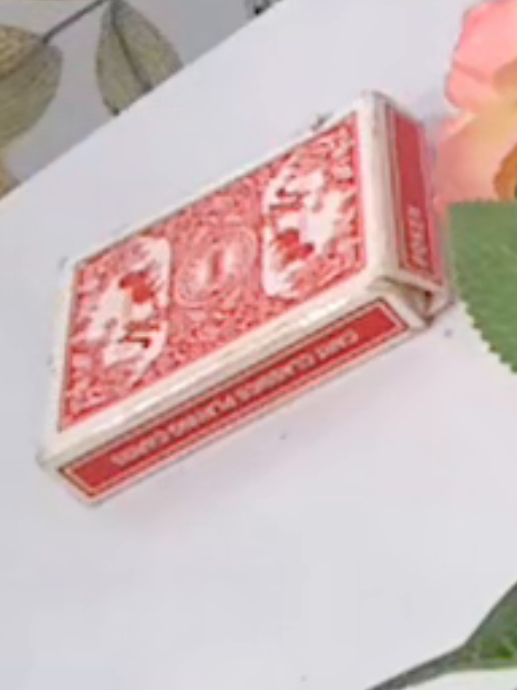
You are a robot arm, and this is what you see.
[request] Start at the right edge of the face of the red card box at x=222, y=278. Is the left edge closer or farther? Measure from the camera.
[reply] Farther
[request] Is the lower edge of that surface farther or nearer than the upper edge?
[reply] Nearer
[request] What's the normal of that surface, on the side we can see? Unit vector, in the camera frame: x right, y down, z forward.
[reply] (-0.61, -0.54, -0.59)
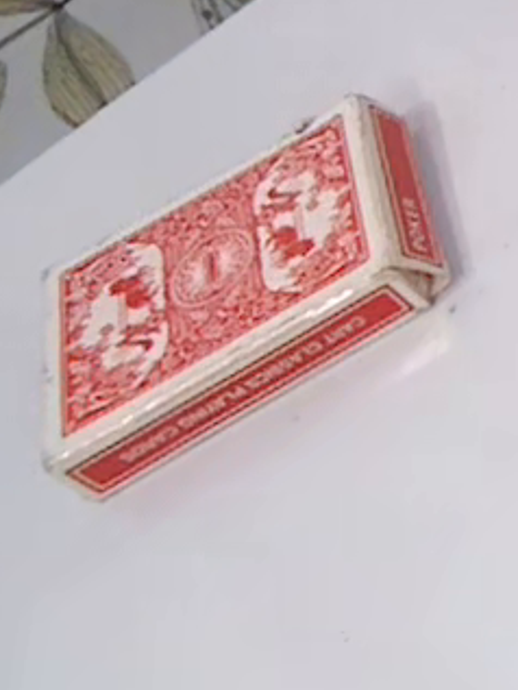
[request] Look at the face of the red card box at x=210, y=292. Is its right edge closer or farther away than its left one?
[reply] Closer
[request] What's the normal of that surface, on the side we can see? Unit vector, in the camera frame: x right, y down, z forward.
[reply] (-0.61, -0.49, -0.62)
